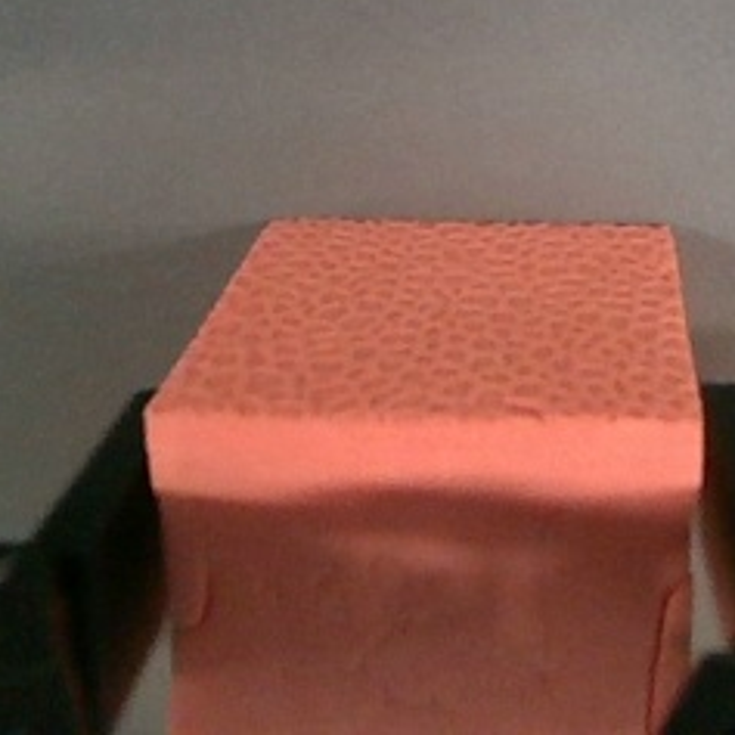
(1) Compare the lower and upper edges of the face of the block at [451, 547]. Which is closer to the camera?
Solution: upper
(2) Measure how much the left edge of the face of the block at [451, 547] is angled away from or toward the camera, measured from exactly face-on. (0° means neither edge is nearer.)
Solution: 6 degrees away
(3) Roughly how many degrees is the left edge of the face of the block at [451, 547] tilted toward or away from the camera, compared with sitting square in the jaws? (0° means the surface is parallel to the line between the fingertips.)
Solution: 2 degrees away
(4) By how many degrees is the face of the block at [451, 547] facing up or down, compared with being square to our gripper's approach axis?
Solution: 4 degrees down
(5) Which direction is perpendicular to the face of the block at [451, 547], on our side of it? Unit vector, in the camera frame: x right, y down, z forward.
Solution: (-0.15, 0.46, -0.87)
